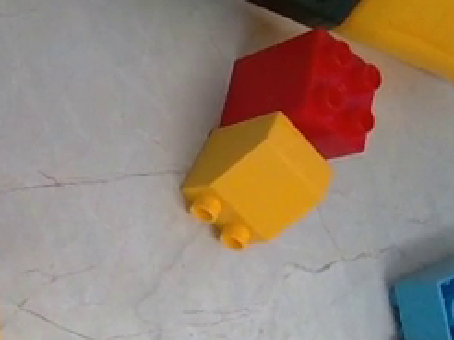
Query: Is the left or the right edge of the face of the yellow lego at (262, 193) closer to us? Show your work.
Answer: Normal (right, down, forward): x=0.22, y=0.42, z=-0.88
Result: Left
